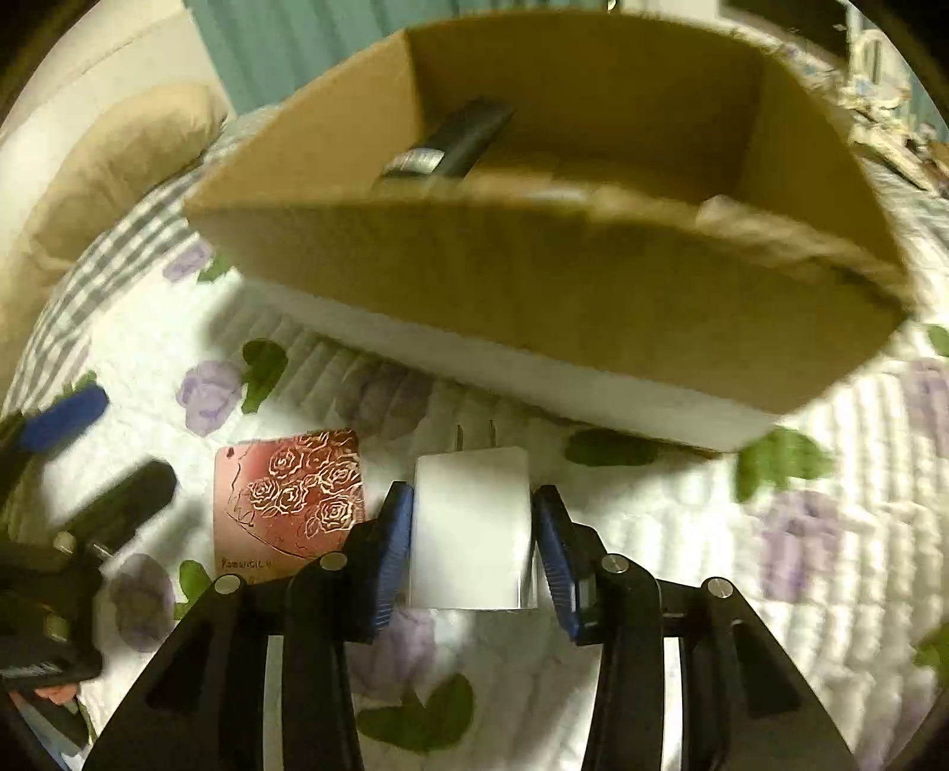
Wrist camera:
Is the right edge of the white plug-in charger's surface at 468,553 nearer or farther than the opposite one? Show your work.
Normal (right, down, forward): (-0.24, -0.48, -0.84)
Result: Nearer
